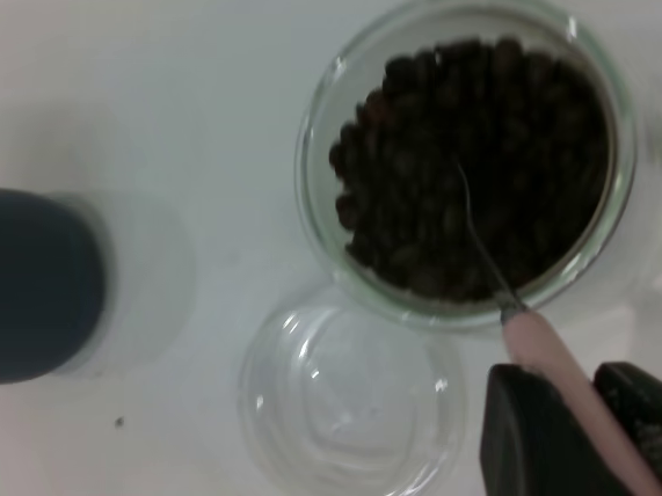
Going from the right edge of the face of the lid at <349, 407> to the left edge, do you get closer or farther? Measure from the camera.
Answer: farther
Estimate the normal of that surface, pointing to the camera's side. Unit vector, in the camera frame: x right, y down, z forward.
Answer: [-0.48, -0.04, -0.87]
